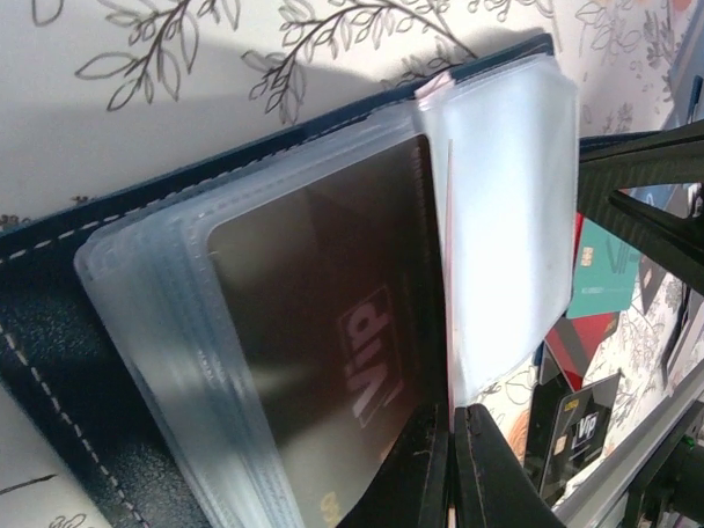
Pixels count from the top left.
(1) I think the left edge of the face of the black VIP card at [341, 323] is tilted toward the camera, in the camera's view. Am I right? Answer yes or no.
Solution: yes
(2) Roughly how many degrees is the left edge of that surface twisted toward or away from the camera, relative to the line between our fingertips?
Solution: toward by 49 degrees
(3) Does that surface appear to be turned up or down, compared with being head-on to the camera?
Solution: down
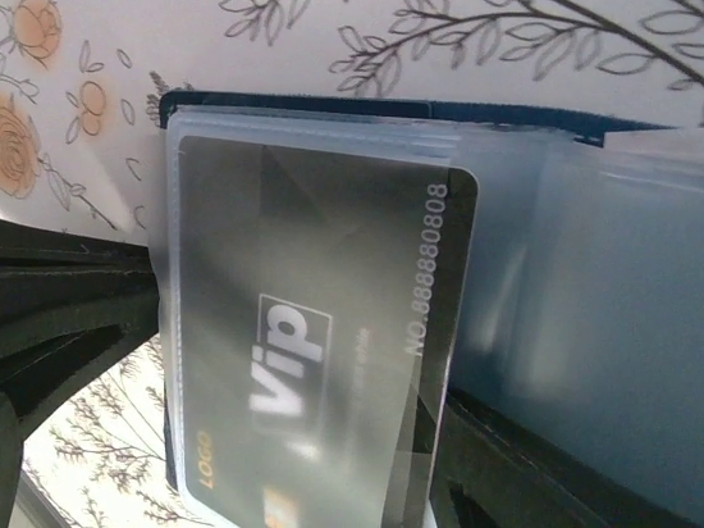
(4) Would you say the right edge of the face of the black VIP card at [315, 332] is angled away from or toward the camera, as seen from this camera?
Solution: toward
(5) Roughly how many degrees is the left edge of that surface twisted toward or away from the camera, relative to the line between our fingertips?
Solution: away by 34 degrees
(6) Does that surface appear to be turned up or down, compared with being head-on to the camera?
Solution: down
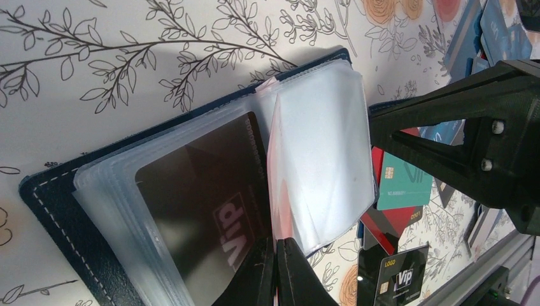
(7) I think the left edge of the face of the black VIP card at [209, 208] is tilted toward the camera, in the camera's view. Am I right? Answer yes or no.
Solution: yes
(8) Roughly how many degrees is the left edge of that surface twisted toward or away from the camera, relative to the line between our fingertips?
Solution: toward by 38 degrees
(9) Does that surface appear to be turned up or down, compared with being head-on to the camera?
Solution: down
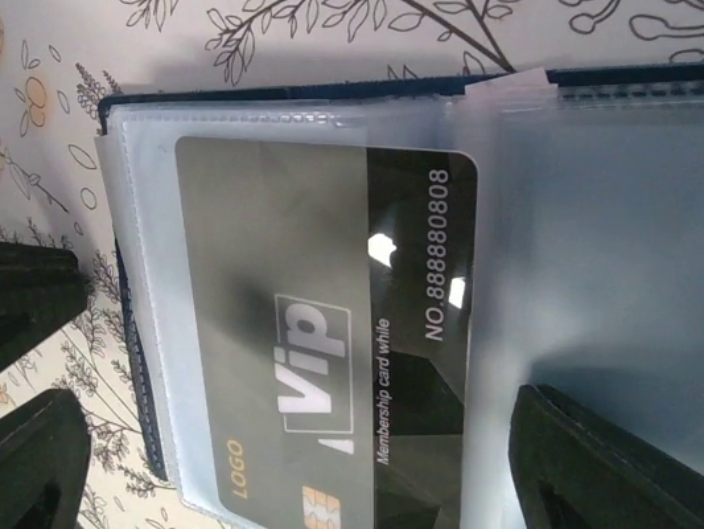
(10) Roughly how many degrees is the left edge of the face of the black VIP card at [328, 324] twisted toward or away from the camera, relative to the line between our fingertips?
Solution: away by 28 degrees
